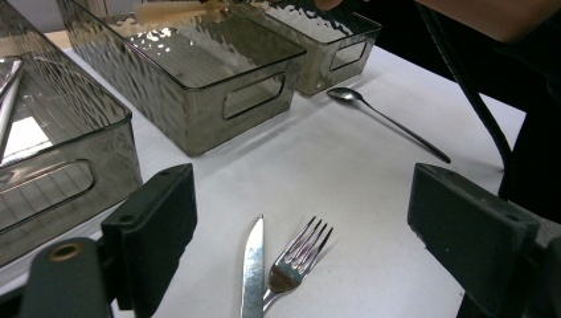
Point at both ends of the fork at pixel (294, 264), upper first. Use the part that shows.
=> (324, 222) and (261, 309)
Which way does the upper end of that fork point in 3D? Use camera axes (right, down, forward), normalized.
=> (0.56, -0.49, 0.66)
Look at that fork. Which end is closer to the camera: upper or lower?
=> Lower
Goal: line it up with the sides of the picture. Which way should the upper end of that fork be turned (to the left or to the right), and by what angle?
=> Turn it left by 36°
